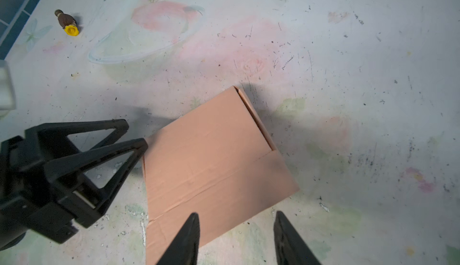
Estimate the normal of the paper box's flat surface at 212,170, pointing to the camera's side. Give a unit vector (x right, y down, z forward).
[-0.31, -0.44, -0.84]

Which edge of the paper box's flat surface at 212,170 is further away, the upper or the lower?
The upper edge

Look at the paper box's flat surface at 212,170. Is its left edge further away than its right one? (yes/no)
Yes

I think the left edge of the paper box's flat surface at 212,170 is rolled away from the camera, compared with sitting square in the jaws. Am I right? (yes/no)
Yes

